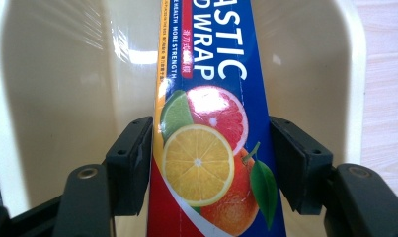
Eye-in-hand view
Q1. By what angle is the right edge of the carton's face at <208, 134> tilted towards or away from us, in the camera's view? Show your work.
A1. Normal (right, down, forward): [0.09, -0.30, -0.95]
Result: 8 deg away.

